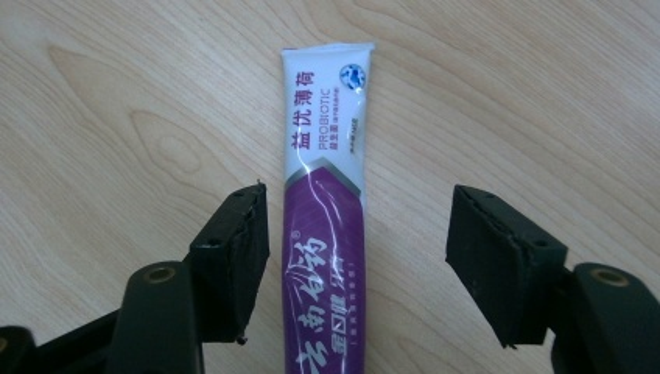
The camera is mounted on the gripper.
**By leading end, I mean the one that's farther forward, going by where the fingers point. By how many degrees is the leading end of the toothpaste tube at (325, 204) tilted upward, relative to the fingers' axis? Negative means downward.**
60

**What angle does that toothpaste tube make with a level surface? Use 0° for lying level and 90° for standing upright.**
2 degrees

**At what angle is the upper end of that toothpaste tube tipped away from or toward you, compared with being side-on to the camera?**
away by 11 degrees

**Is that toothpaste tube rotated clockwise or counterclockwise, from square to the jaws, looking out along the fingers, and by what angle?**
0 degrees

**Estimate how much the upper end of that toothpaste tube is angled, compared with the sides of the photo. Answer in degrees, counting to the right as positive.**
0

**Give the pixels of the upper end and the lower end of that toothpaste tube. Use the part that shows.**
(327, 43) and (324, 373)

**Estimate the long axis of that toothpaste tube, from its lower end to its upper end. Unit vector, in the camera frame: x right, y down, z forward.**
x=0.01, y=-0.98, z=0.20

